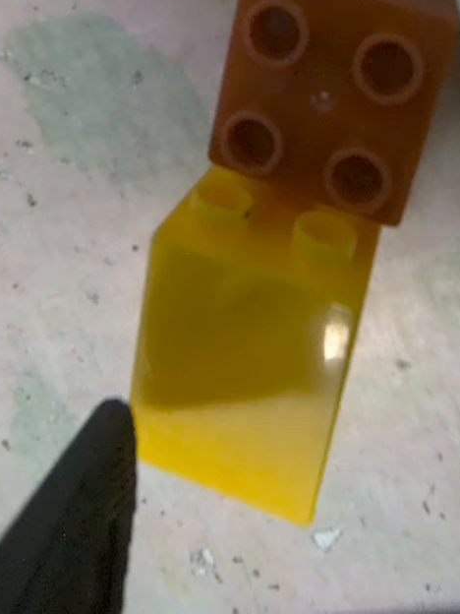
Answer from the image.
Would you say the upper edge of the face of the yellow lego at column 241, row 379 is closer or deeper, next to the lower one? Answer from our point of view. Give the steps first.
Normal (right, down, forward): (-0.26, 0.53, -0.81)
Result: closer

